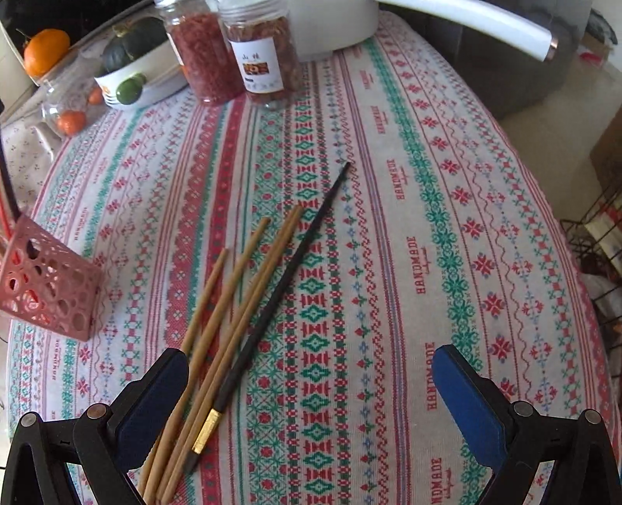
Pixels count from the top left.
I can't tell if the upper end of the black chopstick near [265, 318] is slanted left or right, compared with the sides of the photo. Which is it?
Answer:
right
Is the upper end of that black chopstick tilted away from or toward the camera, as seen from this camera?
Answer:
away from the camera
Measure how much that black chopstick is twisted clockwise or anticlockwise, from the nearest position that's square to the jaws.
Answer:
clockwise by 31°
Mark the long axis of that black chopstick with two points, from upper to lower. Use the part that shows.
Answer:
[349, 162] and [186, 472]
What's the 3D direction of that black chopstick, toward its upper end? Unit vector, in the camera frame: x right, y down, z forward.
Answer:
[0.43, -0.82, 0.36]
